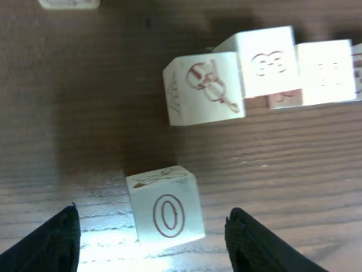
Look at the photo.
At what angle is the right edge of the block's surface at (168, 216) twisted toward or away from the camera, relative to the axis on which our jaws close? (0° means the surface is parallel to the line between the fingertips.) away by 7 degrees
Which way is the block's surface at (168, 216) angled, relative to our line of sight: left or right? right
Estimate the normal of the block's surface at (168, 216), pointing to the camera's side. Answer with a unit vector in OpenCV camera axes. (0.23, 0.01, -0.97)
